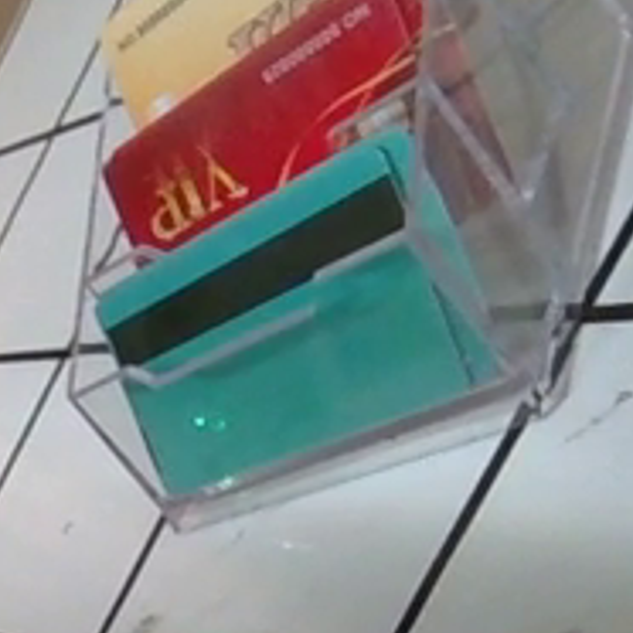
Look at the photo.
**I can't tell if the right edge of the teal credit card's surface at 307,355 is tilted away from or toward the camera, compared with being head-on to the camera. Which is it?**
toward the camera

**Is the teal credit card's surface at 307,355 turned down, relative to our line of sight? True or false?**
true

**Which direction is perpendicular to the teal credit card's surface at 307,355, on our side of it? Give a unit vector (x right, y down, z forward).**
[-0.53, 0.30, -0.80]

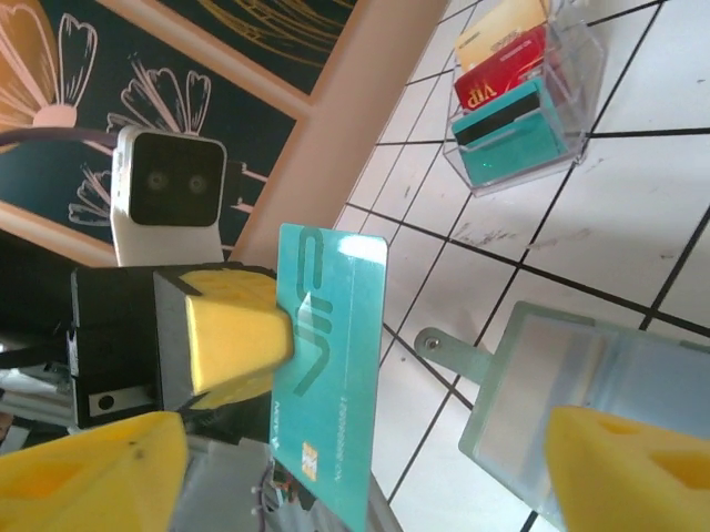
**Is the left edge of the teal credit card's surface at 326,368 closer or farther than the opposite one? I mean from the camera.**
farther

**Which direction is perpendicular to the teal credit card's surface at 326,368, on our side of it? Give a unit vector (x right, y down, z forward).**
[-0.75, 0.02, -0.66]

